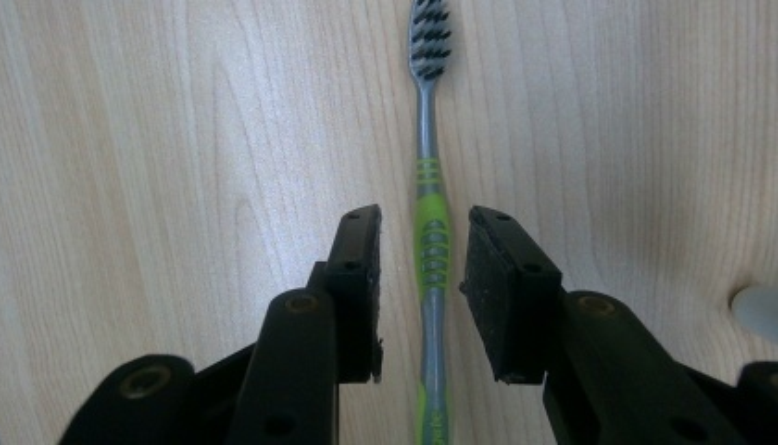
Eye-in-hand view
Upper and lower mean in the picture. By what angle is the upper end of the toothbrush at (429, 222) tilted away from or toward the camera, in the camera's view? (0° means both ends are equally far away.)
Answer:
toward by 6 degrees
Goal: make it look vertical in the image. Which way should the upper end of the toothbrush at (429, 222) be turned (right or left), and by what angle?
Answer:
turn it right by 1 degree
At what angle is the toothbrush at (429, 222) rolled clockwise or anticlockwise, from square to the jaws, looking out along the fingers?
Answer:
anticlockwise by 2 degrees
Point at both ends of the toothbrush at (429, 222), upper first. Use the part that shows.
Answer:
(424, 0) and (434, 444)
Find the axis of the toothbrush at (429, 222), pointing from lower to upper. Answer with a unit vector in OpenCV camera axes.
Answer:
x=-0.03, y=-1.00, z=-0.07
